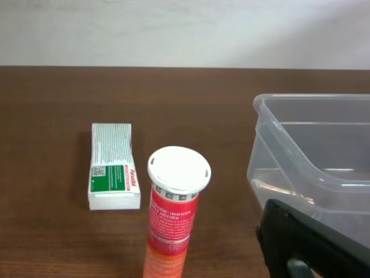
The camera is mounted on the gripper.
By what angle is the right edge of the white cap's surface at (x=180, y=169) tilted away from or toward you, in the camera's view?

Away by 12 deg

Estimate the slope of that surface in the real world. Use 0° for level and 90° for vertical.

6 deg

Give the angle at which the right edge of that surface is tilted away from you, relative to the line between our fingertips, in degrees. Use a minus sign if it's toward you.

0

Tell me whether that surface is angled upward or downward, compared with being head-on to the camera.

Up

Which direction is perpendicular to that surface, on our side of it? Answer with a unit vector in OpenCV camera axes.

[0.16, -0.73, -0.66]

